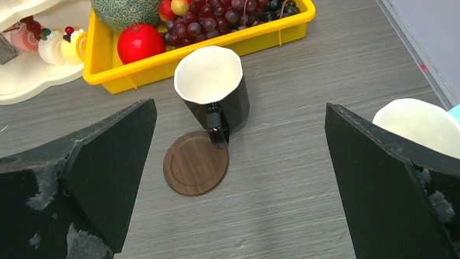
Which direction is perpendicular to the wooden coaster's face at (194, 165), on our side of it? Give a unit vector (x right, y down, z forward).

x=-0.20, y=-0.45, z=-0.87

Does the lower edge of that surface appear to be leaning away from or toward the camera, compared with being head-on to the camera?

Toward the camera.

